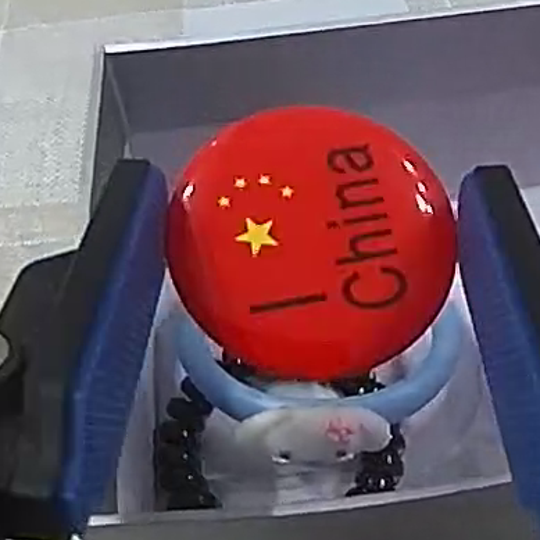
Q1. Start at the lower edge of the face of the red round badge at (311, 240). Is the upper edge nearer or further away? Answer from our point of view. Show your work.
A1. Normal (right, down, forward): x=-0.07, y=-0.31, z=-0.95
Result: further away

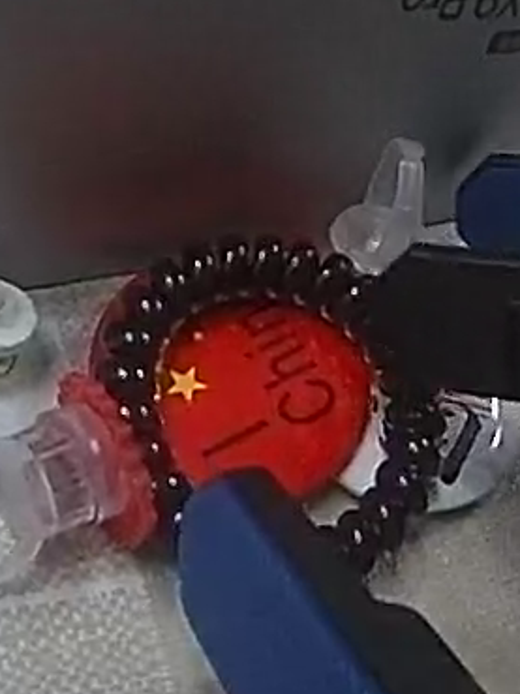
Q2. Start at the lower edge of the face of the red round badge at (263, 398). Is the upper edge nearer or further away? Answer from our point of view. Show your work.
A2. Normal (right, down, forward): x=0.23, y=-0.46, z=-0.86
Result: further away

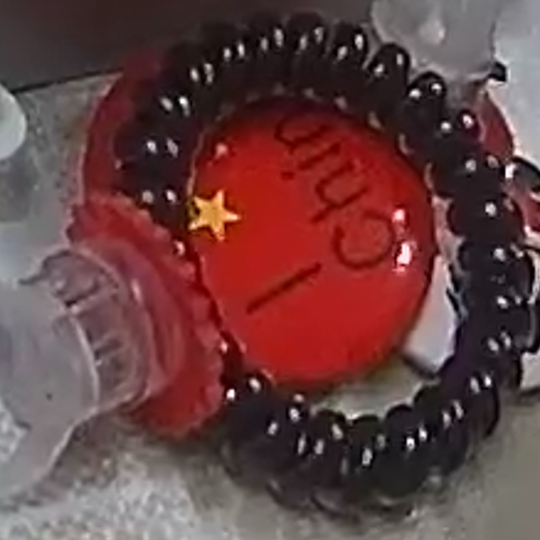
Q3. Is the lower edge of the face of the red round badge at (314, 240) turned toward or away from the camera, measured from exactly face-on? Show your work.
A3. Normal (right, down, forward): x=0.36, y=-0.40, z=-0.84
Result: toward the camera

